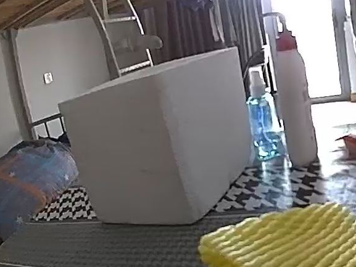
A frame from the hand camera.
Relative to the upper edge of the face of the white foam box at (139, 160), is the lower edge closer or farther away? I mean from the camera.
Farther away.

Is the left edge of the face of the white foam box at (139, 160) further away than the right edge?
Yes.

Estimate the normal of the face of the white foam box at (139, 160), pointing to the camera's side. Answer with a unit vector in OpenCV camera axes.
(-0.53, 0.35, -0.77)

